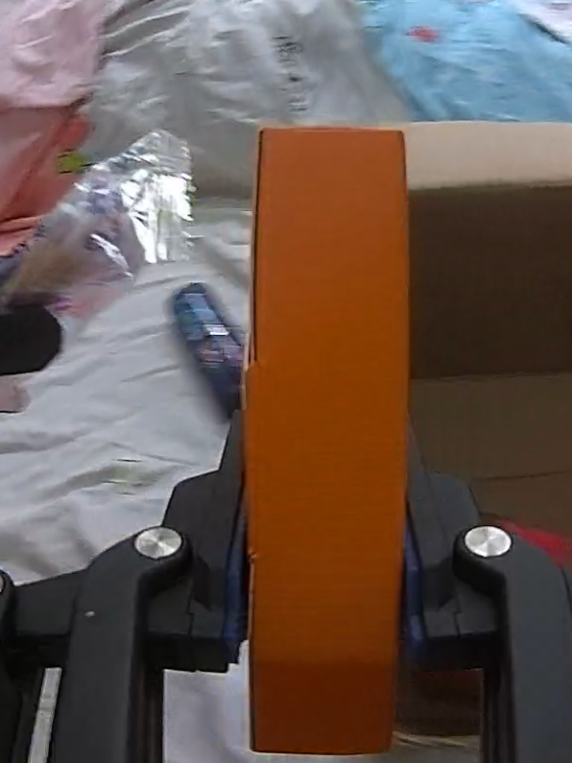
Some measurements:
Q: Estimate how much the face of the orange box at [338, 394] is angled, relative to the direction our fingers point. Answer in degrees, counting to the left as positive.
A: 2
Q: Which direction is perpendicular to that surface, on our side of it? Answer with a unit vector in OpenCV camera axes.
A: (-0.09, 0.02, -1.00)
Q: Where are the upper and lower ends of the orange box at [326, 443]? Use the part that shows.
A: [329, 128] and [321, 753]
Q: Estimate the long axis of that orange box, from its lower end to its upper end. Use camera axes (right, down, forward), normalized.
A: (0.01, -1.00, -0.03)
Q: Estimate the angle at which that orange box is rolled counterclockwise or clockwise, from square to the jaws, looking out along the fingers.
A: clockwise by 1 degree
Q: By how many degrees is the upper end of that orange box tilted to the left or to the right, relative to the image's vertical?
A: to the right by 1 degree
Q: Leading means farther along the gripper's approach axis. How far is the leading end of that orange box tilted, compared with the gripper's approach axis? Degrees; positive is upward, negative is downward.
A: 67
